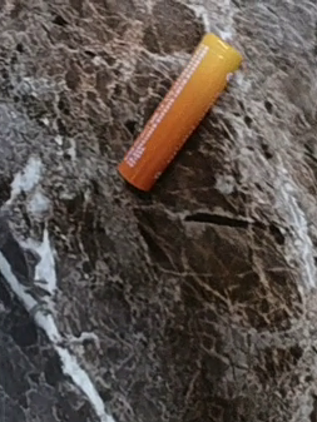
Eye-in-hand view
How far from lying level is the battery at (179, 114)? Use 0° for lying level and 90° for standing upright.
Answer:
4°
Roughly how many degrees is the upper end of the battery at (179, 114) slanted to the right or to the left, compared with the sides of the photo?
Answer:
To the right by 36°
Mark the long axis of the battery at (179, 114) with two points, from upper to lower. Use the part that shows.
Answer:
(228, 44) and (129, 182)
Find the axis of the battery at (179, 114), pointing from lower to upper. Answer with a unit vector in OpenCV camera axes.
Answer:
x=0.63, y=-0.72, z=-0.27
